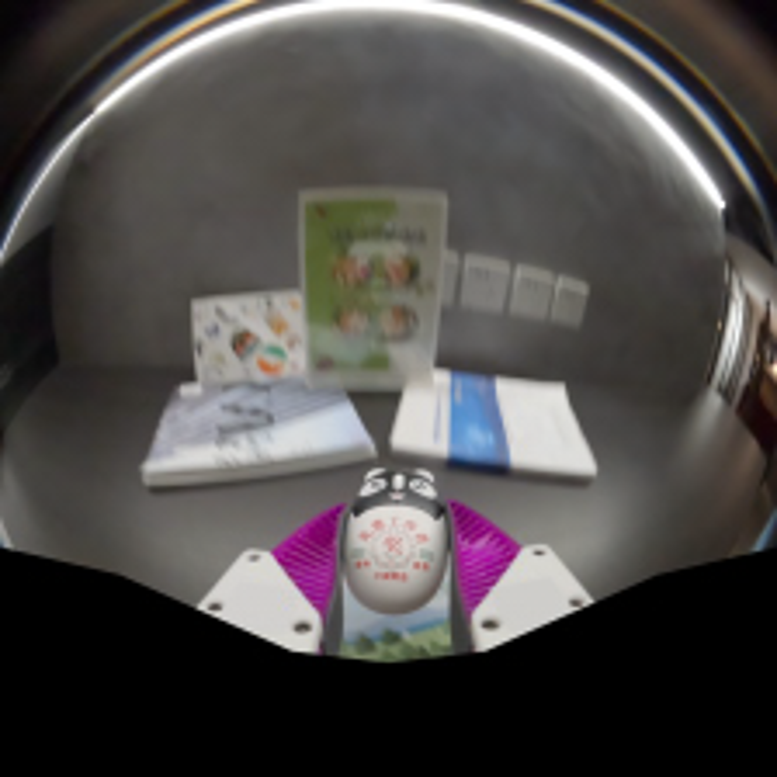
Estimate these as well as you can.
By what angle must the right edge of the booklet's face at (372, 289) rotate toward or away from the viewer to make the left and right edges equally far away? 0 degrees
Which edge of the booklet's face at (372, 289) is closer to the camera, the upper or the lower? Upper
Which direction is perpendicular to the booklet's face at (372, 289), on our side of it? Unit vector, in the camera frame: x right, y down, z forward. x=0.04, y=0.49, z=-0.87
